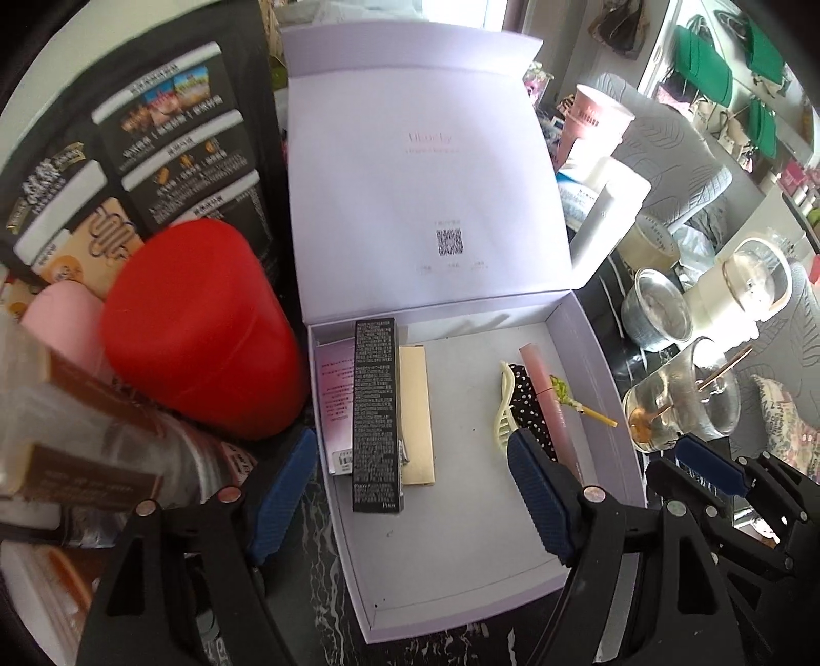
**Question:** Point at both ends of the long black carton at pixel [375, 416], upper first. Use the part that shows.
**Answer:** [376, 318] and [375, 513]

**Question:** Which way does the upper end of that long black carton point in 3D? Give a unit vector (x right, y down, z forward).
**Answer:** x=-0.02, y=-0.88, z=0.47

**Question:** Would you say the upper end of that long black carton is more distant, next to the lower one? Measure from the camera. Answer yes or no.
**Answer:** Yes

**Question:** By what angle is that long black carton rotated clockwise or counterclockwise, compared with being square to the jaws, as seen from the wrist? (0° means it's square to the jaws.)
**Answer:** Counterclockwise by 2°

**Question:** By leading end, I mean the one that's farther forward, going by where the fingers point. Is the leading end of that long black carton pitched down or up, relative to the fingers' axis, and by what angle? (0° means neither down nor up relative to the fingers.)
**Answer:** Up by 49°

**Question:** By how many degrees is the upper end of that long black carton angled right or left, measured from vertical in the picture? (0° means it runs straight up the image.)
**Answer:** 0°

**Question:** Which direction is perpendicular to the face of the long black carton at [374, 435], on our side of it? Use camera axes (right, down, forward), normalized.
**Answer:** x=-0.02, y=-0.46, z=-0.89

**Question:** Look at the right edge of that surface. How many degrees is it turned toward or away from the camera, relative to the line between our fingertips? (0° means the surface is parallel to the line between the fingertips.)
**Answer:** Toward the camera by 2°

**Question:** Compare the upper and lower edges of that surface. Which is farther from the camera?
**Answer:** The upper edge

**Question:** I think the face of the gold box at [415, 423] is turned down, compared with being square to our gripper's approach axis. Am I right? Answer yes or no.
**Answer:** No

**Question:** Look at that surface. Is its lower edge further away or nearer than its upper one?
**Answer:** Nearer

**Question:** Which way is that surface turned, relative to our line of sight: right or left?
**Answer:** Right

